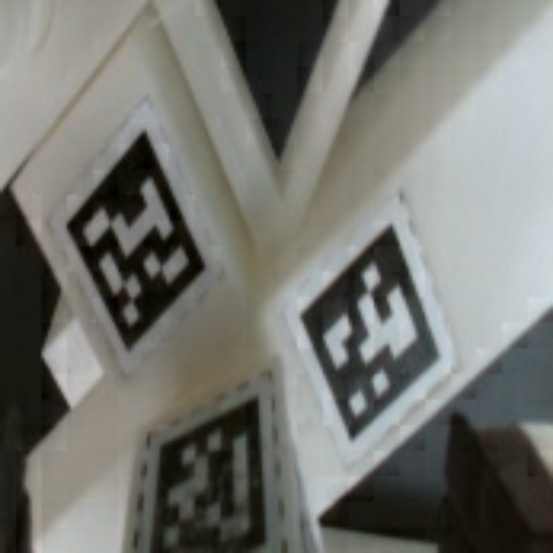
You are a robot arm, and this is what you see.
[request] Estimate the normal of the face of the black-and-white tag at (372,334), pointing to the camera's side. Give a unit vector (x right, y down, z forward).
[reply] [0.08, 0.44, -0.90]
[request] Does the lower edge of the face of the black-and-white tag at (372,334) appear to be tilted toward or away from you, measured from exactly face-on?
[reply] Away
